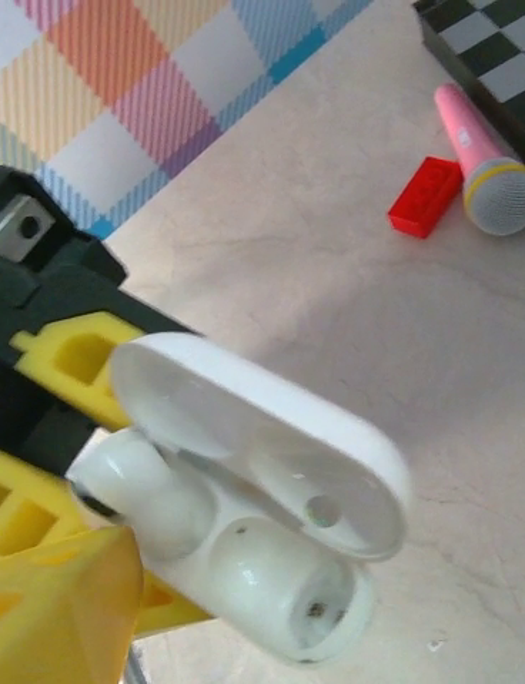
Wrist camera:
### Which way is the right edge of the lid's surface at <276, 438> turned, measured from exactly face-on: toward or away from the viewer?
Toward the viewer.

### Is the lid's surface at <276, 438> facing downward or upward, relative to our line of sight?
Downward.

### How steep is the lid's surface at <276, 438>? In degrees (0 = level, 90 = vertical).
56 deg.

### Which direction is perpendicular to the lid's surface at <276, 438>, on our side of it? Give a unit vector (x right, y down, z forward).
[-0.60, 0.47, -0.64]

